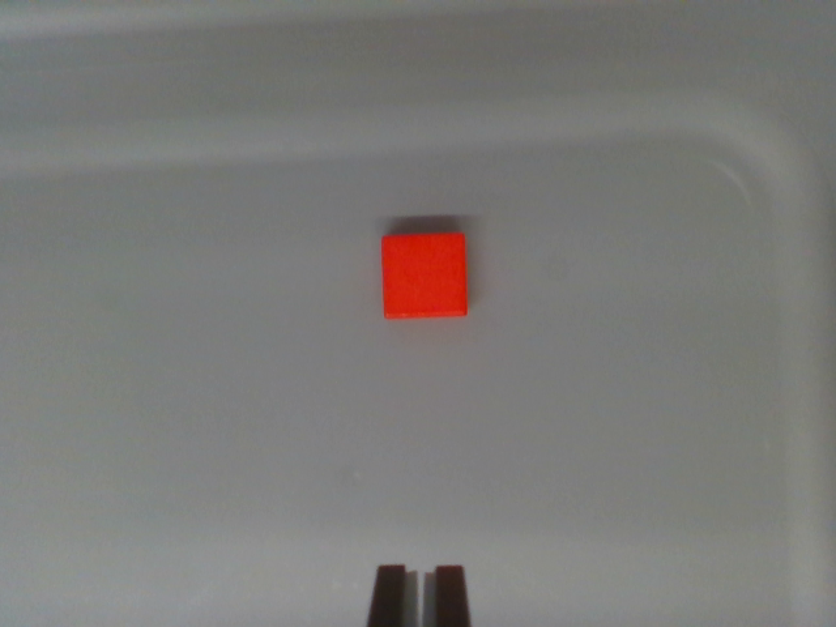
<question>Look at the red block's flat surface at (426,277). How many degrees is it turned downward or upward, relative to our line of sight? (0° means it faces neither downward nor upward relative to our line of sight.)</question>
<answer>up by 4 degrees</answer>
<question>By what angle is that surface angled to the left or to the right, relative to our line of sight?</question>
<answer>right by 1 degree</answer>
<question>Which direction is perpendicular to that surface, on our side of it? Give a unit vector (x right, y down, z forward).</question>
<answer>x=0.01, y=-0.02, z=-1.00</answer>
